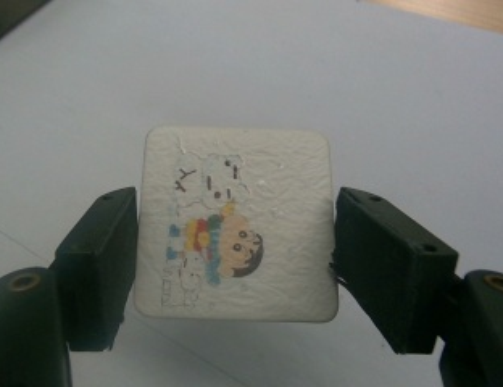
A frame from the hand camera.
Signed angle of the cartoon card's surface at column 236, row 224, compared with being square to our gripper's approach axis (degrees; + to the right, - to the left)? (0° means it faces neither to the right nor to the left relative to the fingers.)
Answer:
4
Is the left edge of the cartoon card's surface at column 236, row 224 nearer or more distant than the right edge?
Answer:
nearer
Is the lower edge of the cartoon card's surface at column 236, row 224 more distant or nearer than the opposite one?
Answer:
nearer
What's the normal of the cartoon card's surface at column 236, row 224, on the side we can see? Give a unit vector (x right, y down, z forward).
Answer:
(0.19, -0.30, -0.94)
